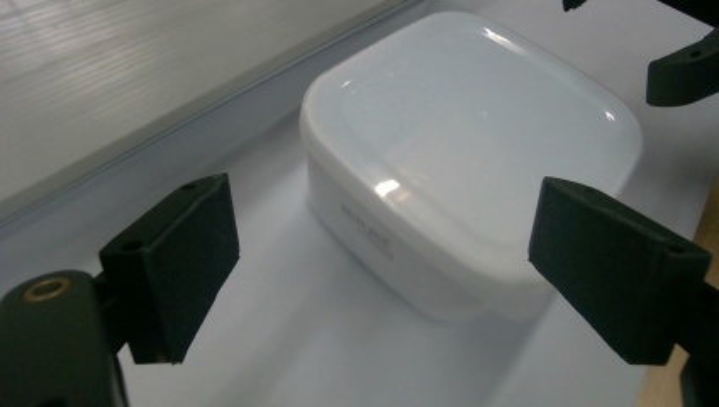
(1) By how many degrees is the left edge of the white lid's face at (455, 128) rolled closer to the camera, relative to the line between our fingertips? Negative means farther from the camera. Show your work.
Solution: Normal (right, down, forward): [0.15, -0.52, -0.84]
Line between the fingertips: [1.00, 0.00, 0.00]
Result: 9
